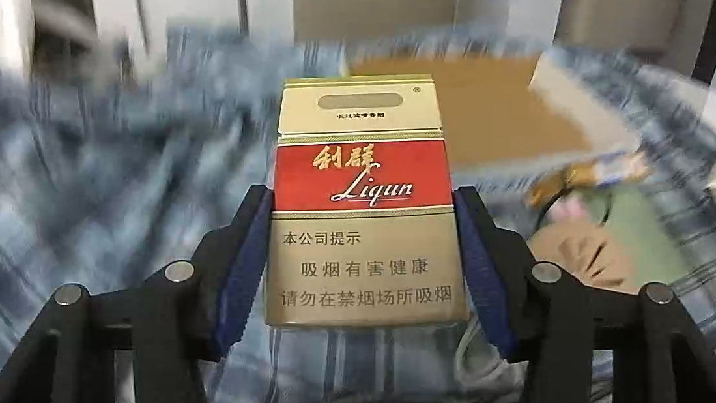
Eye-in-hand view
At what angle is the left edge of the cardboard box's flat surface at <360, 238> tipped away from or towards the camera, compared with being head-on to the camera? 2 deg away
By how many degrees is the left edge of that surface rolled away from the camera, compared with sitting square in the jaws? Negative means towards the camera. 3
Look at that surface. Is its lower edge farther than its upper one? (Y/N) N
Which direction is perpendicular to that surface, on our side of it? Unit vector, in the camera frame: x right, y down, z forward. (-0.04, -0.28, -0.96)
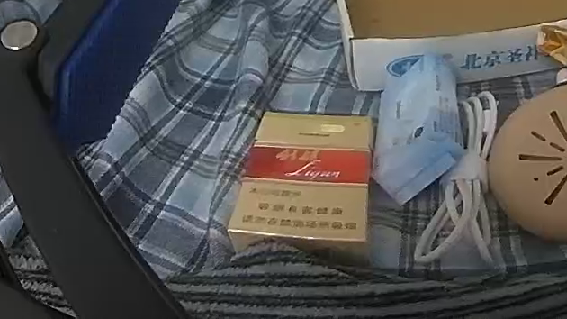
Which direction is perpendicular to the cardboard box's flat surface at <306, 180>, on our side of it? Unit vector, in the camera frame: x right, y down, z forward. (-0.12, -0.71, -0.69)
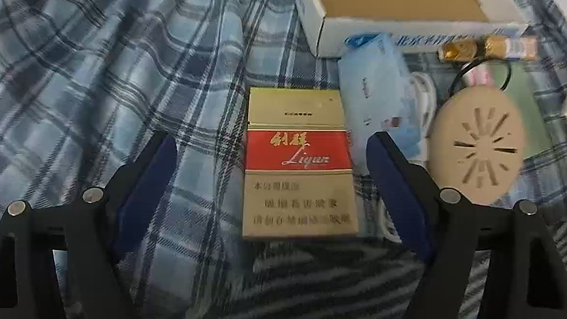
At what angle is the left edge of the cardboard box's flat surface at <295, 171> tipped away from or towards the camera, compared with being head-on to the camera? 6 deg towards
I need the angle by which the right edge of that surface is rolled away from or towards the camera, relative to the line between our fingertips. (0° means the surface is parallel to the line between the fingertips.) 1 deg away
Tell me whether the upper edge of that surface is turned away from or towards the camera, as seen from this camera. Away
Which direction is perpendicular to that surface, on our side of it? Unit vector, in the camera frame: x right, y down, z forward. (0.07, -0.39, -0.92)
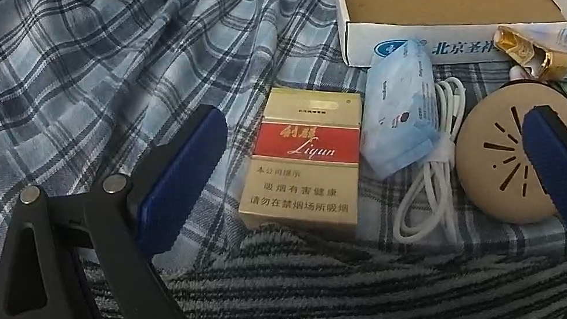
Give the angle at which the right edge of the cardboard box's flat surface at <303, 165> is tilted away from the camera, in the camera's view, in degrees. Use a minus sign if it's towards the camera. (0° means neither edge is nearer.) -5
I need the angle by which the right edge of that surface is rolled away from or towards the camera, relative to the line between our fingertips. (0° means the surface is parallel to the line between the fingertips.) 3 deg away
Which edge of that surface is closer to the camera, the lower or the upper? Lower
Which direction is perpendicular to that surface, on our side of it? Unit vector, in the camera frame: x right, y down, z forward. (-0.12, -0.56, -0.82)
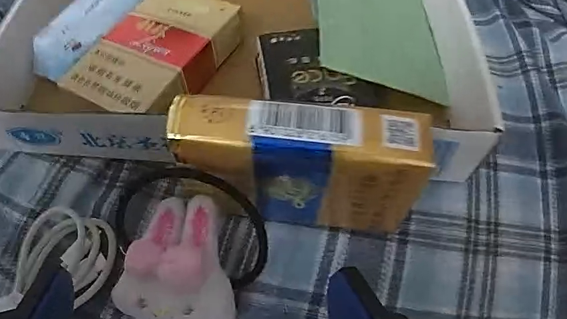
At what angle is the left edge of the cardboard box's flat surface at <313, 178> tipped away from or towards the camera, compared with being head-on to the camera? 8 deg away
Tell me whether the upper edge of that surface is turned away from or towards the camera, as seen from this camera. Towards
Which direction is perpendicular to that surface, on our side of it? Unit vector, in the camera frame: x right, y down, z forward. (-0.10, 0.84, -0.53)
